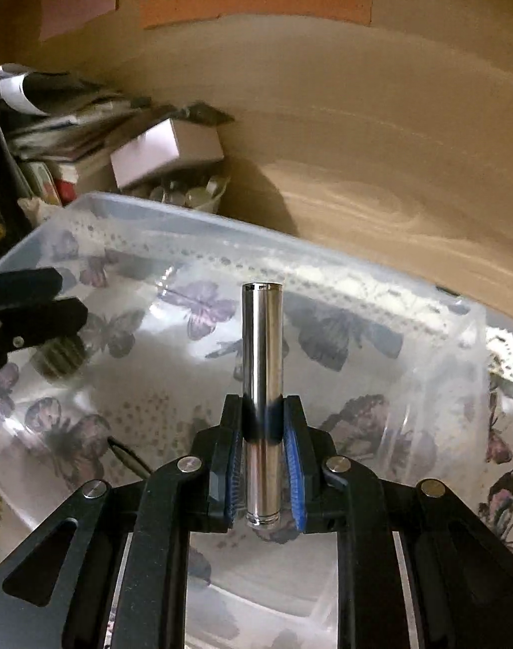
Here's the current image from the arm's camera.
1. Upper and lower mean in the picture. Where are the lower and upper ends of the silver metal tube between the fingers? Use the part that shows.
(264,528) and (262,282)
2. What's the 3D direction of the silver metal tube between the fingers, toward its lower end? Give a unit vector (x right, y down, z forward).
[0.01, 1.00, -0.06]
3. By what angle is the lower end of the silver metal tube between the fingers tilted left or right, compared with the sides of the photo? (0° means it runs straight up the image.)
0 degrees
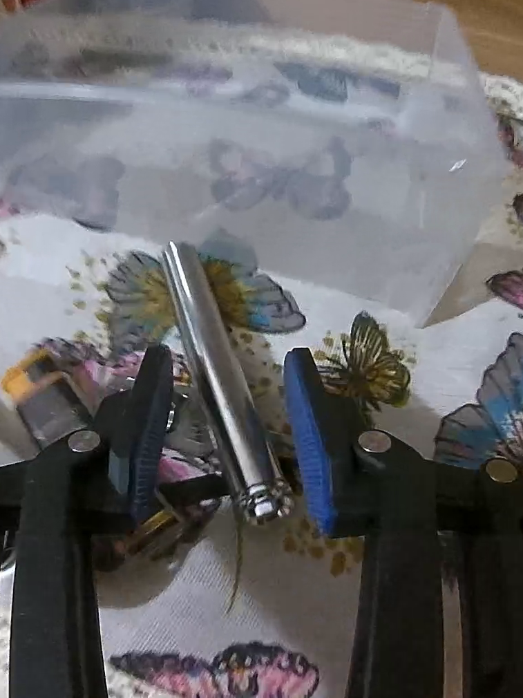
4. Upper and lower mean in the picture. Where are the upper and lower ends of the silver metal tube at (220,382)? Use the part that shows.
(175,240) and (268,522)
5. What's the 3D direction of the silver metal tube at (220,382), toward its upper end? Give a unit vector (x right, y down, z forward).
[-0.33, -0.81, 0.49]
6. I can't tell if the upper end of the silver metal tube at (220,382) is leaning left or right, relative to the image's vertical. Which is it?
left
